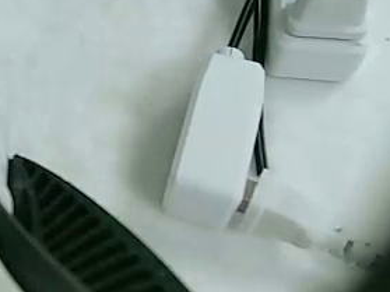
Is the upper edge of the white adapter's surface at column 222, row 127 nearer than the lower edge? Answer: no
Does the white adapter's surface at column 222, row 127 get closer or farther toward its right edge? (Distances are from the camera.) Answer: farther
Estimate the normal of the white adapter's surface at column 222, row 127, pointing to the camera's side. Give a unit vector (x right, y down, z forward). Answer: [0.16, -0.37, -0.92]
